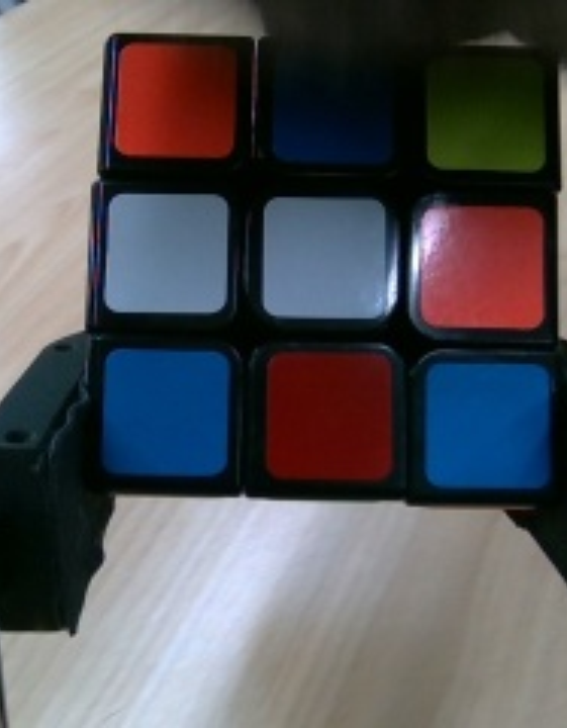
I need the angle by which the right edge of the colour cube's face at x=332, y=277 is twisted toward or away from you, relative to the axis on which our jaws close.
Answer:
Toward by 2°
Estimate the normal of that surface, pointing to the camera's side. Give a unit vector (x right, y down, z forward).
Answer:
[0.03, -0.06, -1.00]
